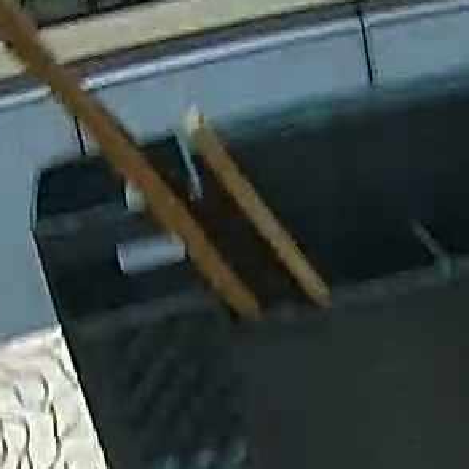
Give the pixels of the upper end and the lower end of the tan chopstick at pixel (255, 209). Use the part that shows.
(183, 114) and (327, 304)
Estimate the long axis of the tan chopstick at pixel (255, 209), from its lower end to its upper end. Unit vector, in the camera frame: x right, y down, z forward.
x=-0.50, y=-0.62, z=-0.61
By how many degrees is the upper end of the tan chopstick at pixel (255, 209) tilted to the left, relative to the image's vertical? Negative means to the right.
37
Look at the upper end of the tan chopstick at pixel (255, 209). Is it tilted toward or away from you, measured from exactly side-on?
Toward.
